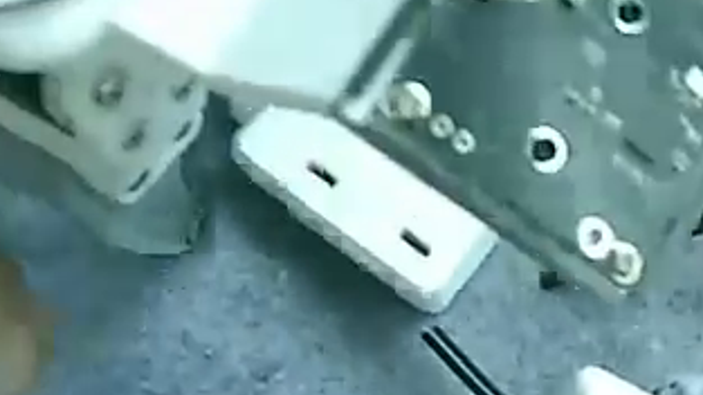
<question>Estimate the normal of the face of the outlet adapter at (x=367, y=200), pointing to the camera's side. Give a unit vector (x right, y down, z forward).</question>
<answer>(-0.22, -0.21, -0.95)</answer>
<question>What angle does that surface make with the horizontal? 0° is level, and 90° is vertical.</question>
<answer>7°</answer>
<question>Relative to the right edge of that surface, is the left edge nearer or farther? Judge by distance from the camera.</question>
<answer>Farther</answer>
